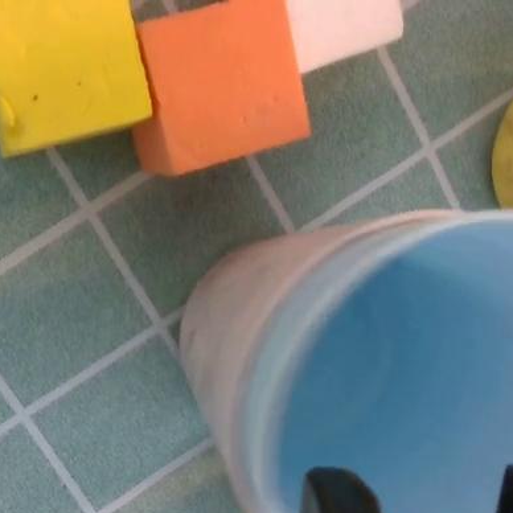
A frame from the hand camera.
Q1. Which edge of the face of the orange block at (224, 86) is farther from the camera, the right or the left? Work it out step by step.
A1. Normal (right, down, forward): (0.26, 0.07, -0.96)
Result: The right edge.

